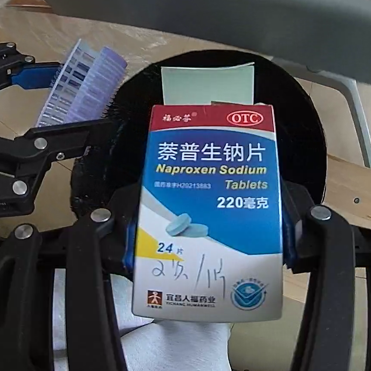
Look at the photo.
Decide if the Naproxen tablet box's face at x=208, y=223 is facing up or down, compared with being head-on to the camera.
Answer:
Up.
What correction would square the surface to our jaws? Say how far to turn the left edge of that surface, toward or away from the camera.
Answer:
Turn it 3 degrees toward the camera.
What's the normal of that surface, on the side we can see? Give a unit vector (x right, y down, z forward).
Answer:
x=-0.13, y=-0.32, z=-0.94
